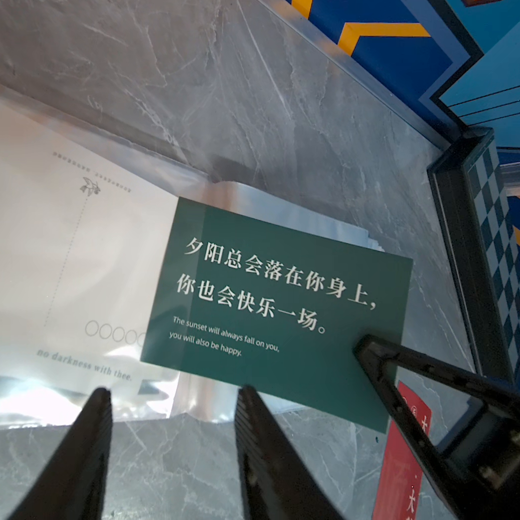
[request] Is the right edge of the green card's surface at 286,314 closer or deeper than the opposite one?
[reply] deeper
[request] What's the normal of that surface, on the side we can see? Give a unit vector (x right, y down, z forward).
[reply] [0.19, 0.00, -0.98]
